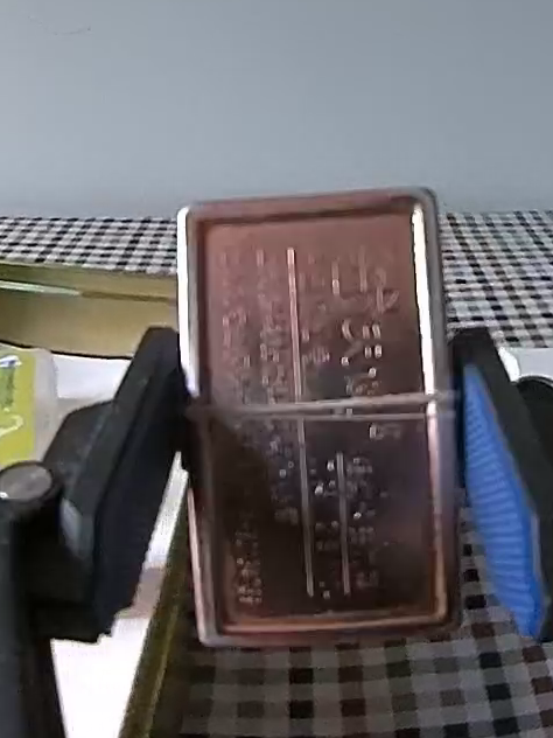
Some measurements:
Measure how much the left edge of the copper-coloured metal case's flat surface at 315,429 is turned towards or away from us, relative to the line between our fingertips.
away by 2°
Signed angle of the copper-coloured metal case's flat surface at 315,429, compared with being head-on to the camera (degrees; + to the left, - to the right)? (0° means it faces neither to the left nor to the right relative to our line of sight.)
1
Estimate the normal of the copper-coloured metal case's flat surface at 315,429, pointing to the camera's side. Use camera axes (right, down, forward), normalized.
(-0.07, -0.01, -1.00)
